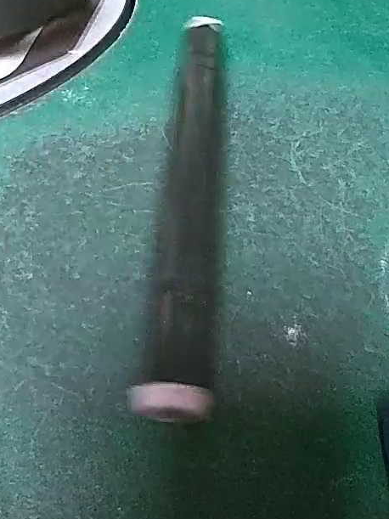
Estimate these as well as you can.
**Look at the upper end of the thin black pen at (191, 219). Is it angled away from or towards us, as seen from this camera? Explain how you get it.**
Ends: upper (205, 16); lower (175, 423)
Axis, lower to upper (right, down, forward): [0.06, -0.83, 0.55]
Result: away from us

